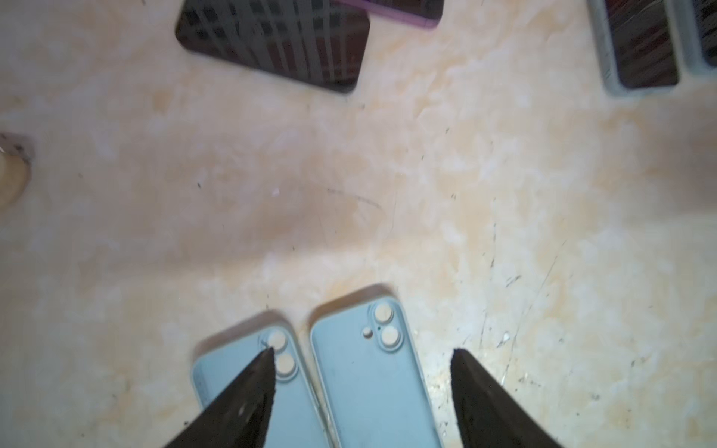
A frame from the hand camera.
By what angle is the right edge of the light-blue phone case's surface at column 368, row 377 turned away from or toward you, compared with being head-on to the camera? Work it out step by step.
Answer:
Normal (right, down, forward): (0.09, -0.08, -0.99)
Result: 8° away from me
